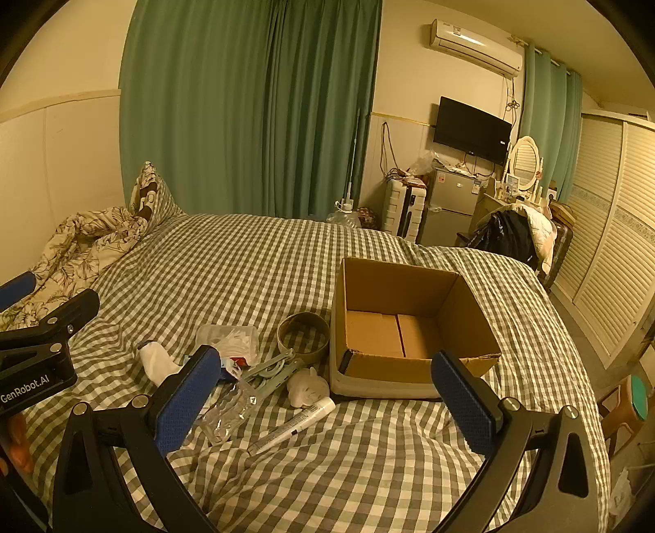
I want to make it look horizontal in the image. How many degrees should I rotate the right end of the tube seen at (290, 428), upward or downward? turn it down by 32 degrees
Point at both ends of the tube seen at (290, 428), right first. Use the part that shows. (332, 400) and (247, 453)
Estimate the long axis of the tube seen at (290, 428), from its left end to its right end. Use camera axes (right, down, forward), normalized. (0.78, -0.35, 0.53)
